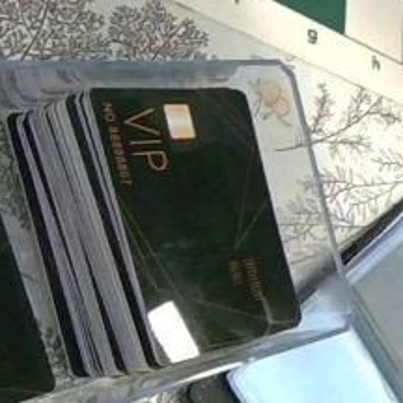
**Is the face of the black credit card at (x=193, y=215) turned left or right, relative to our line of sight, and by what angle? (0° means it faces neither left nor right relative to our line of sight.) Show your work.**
Normal (right, down, forward): (0.54, -0.17, -0.82)
Result: Right by 33°

